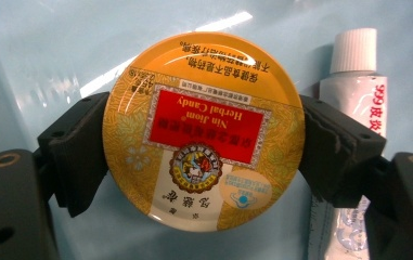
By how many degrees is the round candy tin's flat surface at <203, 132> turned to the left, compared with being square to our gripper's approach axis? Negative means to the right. 1
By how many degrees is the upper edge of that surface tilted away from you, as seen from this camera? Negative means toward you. -8
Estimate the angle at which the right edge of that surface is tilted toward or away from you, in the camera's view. 4° away from me
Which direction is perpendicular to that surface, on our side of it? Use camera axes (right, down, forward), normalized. [0.09, 0.12, -0.99]
